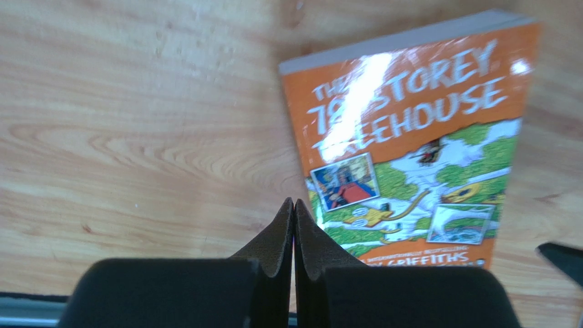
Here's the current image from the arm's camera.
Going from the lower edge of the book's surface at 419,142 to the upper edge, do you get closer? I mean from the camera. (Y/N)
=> Y
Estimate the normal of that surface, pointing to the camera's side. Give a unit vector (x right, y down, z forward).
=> x=-0.03, y=0.53, z=-0.85
